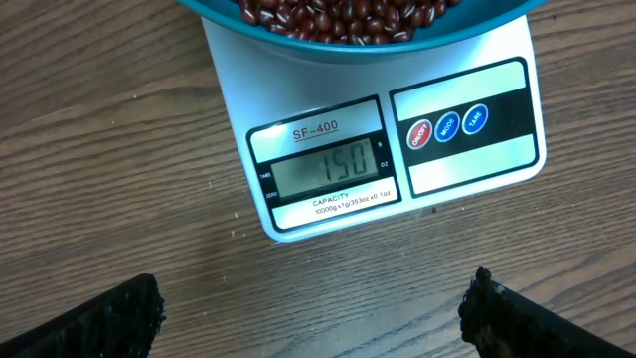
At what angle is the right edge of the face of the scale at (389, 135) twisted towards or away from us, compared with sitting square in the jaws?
Away from us by 1 degree
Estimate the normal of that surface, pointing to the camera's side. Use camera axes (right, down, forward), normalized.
(0.01, 0.17, -0.99)
